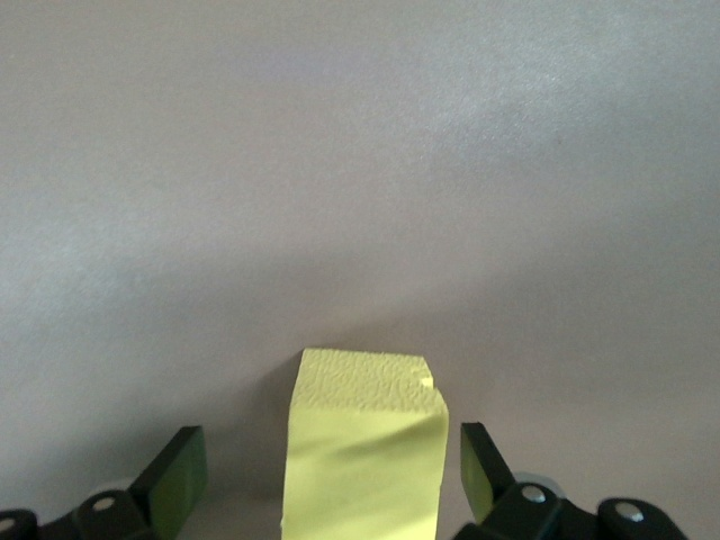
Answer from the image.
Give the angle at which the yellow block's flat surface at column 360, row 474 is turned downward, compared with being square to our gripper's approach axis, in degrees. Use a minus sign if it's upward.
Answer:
2
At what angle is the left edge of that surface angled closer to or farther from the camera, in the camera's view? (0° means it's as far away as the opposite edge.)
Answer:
1 degree closer
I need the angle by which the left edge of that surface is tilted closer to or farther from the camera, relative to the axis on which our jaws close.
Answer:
1 degree closer
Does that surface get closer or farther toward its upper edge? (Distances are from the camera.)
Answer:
closer
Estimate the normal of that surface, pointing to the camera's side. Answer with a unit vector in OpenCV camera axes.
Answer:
[0.02, 0.15, -0.99]
